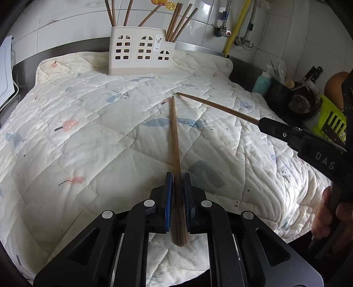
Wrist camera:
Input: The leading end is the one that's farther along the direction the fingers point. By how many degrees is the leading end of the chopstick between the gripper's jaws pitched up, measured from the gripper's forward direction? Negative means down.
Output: 28
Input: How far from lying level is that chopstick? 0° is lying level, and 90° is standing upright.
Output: 1 degree
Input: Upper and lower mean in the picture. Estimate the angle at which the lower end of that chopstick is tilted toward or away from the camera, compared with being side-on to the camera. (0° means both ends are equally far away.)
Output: Toward the camera by 50 degrees
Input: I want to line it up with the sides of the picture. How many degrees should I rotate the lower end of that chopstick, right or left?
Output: Turn it left by 4 degrees
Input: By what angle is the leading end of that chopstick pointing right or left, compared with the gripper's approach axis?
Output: Left by 3 degrees
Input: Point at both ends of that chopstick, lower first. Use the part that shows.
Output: 182,246 and 172,95
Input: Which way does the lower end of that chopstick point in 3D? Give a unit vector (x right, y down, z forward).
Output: [0.05, 0.69, -0.72]
